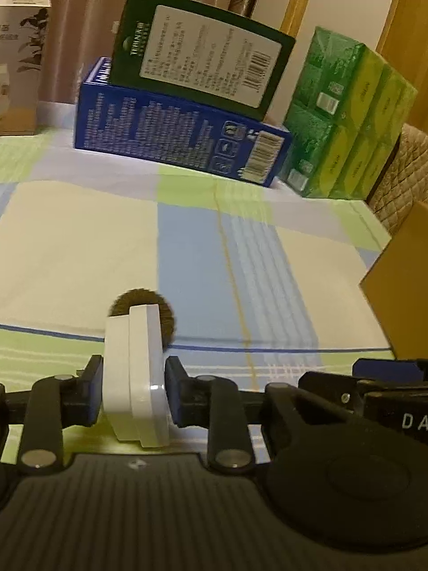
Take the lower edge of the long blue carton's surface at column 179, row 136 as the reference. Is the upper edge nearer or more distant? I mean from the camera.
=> Nearer
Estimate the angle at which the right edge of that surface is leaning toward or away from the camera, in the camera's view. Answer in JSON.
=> {"direction": "away", "degrees": 8}
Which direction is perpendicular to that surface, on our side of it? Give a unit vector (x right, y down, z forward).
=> x=0.18, y=0.73, z=-0.67
